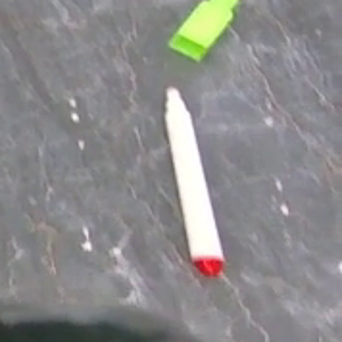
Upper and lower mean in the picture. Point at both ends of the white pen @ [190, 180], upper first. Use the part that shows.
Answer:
[172, 88] and [209, 275]
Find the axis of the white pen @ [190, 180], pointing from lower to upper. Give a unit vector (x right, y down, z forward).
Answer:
[-0.10, -0.88, 0.47]
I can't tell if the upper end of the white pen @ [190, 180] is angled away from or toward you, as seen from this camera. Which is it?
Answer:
Away from me
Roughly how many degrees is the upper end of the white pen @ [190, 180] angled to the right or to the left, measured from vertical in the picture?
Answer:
To the left by 11°
